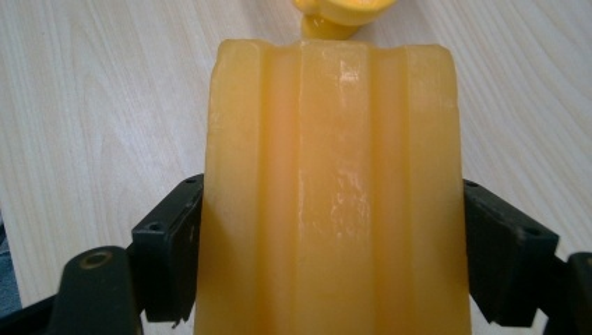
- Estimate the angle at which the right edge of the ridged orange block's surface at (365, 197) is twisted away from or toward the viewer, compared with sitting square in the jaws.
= away from the viewer by 2°
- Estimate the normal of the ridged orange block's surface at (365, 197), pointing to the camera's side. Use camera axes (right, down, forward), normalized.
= [0.05, -0.16, -0.99]
